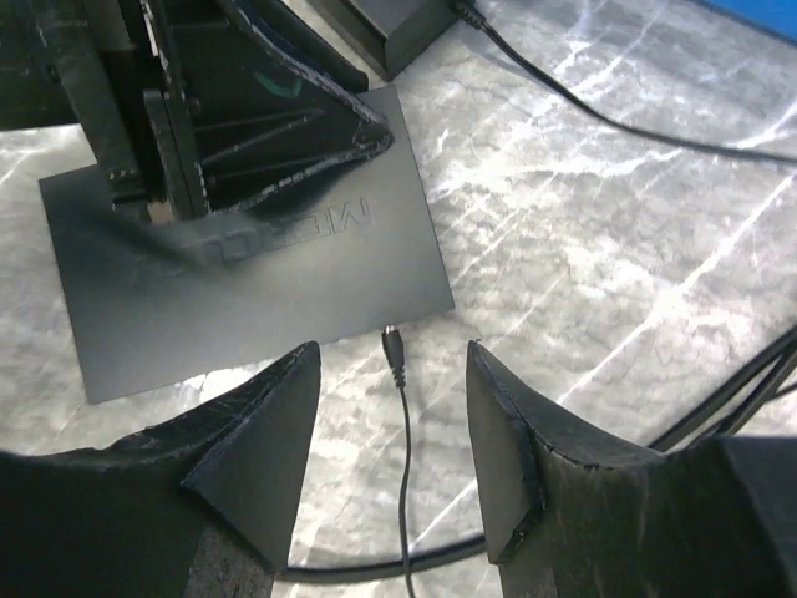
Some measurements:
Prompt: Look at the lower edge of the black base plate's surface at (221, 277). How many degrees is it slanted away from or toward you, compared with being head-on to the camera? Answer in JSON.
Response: {"direction": "toward", "degrees": 3}

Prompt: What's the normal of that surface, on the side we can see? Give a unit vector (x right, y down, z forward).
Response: x=-0.01, y=0.00, z=-1.00

